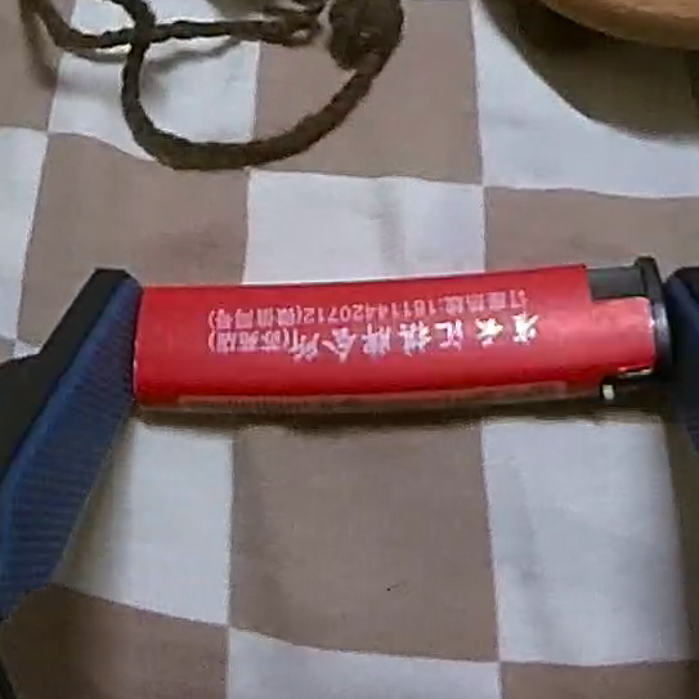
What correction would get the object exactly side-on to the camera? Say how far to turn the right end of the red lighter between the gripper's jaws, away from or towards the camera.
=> turn it 4 degrees away from the camera
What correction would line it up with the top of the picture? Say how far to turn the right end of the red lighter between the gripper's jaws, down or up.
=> turn it 1 degree down
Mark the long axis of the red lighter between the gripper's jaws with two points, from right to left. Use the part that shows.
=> (665, 332) and (133, 338)
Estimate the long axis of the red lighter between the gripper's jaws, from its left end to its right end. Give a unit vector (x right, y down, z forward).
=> (0.99, 0.00, -0.12)
